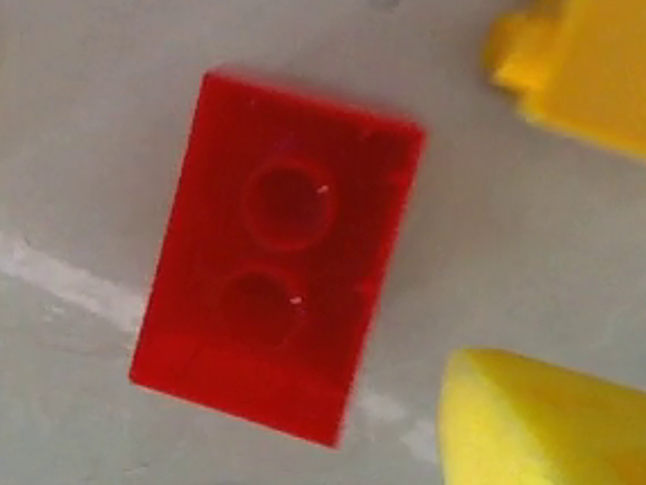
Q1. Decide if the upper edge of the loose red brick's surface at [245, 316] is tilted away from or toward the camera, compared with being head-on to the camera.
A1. toward the camera

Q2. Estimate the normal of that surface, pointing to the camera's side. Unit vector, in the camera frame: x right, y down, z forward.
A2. x=-0.05, y=0.23, z=-0.97

